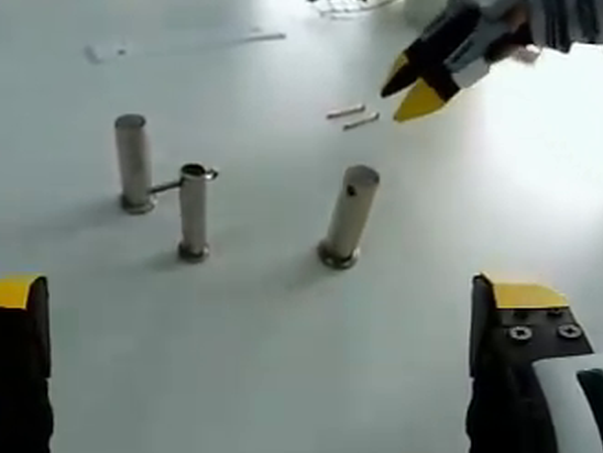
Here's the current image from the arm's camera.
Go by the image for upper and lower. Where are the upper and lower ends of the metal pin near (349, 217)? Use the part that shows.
(365, 165) and (332, 267)
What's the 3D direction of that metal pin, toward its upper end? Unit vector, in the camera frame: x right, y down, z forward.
[0.15, -0.70, -0.69]
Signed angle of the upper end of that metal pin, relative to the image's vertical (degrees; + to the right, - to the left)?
18
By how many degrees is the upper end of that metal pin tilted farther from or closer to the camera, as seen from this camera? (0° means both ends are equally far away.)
42 deg closer.
